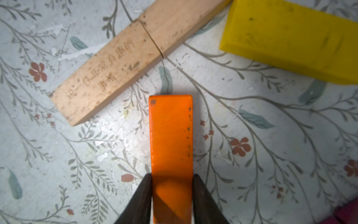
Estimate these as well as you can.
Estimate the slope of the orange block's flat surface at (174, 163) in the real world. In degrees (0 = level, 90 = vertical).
2°
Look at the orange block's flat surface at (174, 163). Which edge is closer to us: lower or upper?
upper
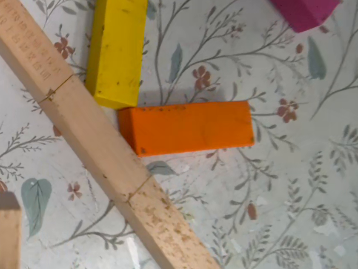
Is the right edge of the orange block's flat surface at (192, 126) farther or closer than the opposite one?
farther
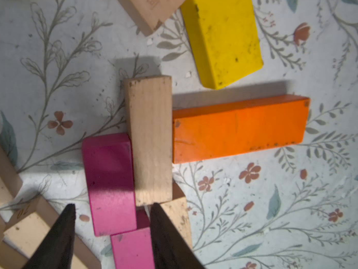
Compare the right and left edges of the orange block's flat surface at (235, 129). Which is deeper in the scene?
right
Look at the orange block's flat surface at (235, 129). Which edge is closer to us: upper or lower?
upper
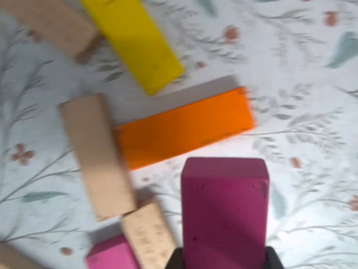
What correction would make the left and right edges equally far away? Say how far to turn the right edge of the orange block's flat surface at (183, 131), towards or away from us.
turn it away from us by 1°
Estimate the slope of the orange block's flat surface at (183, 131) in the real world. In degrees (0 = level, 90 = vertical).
1°
